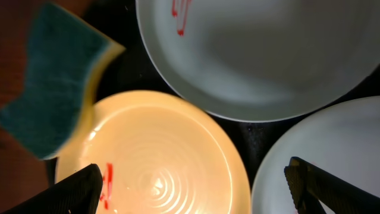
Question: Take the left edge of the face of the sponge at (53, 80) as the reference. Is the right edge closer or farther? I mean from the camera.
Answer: Closer.

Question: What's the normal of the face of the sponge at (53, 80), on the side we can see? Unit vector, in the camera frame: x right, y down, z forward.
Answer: [-0.15, 0.07, -0.99]

